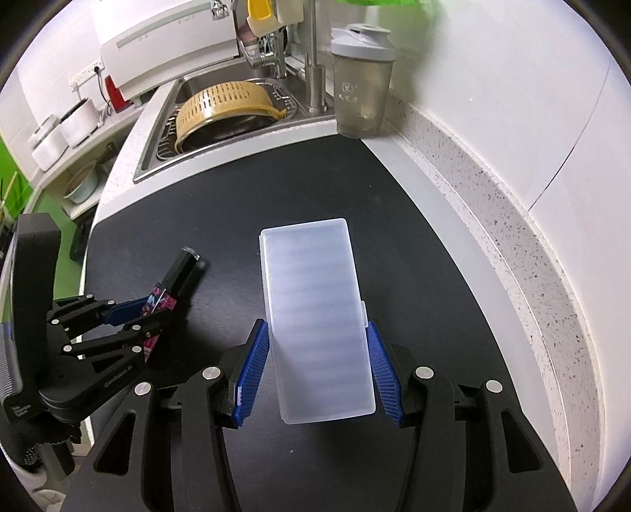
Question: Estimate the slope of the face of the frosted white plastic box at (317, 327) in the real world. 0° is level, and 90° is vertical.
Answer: 14°

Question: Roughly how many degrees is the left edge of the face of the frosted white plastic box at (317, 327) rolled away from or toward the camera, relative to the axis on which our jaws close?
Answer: 2° away

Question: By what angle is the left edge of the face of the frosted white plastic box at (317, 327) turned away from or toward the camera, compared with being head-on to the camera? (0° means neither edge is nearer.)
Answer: 2° away

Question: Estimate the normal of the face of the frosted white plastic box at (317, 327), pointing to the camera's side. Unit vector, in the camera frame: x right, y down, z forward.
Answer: x=-0.04, y=-0.29, z=-0.96

